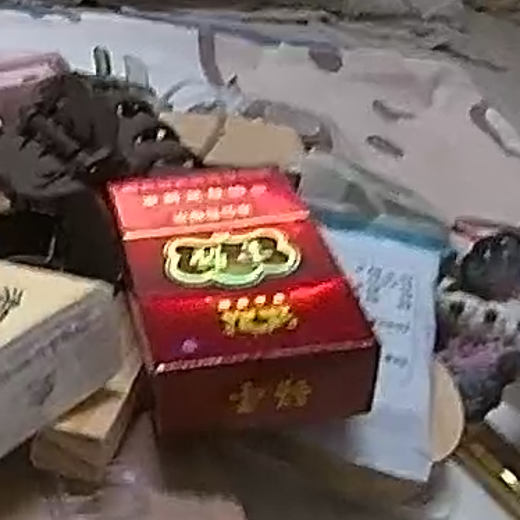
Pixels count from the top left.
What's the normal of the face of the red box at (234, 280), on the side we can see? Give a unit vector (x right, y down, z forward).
x=0.04, y=-0.81, z=-0.58

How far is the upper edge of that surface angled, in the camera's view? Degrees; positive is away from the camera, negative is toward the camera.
53

